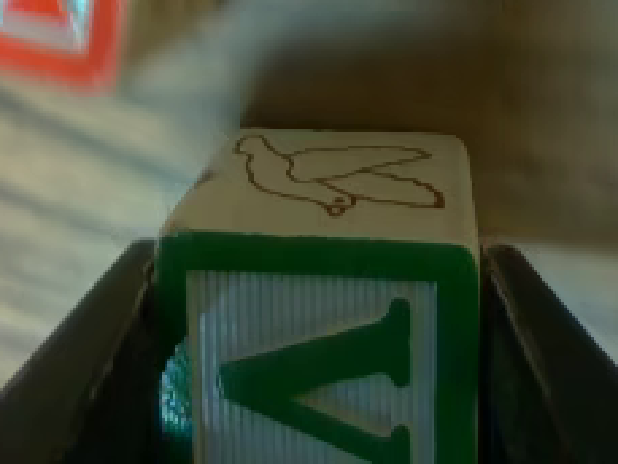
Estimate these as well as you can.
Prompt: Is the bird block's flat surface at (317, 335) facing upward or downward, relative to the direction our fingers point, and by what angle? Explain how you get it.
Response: Normal (right, down, forward): x=-0.13, y=0.41, z=-0.90
Fingers: x=0.02, y=-0.65, z=0.76
Result: up by 16 degrees

